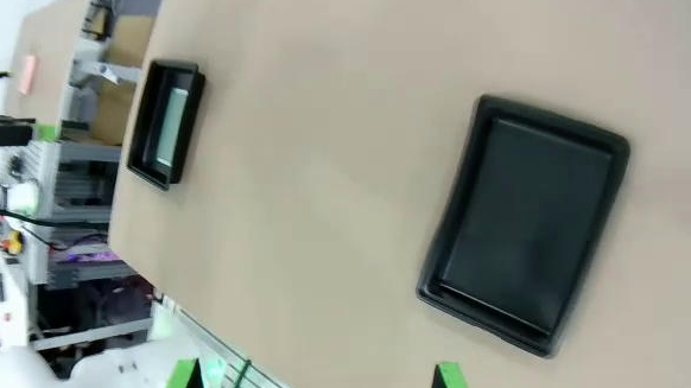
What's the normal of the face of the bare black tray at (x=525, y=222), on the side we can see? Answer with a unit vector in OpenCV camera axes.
x=-0.54, y=-0.05, z=-0.84

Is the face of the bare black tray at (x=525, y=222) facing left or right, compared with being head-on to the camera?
left

